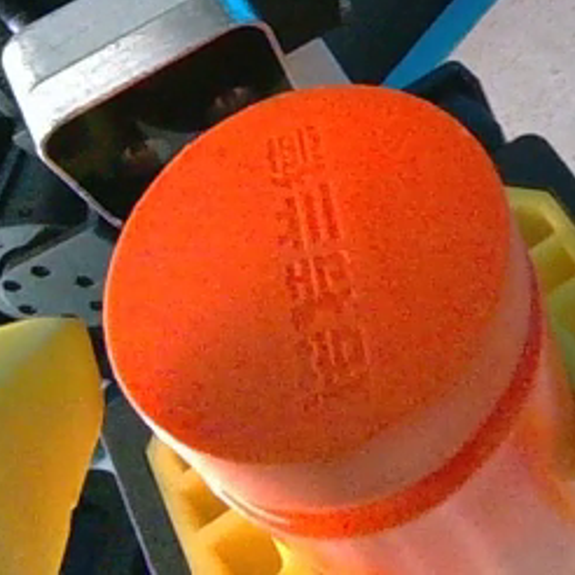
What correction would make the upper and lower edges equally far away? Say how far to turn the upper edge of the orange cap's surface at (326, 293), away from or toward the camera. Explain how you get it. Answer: Normal (right, down, forward): [-0.25, -0.40, -0.88]
Result: Turn it toward the camera by 24 deg.
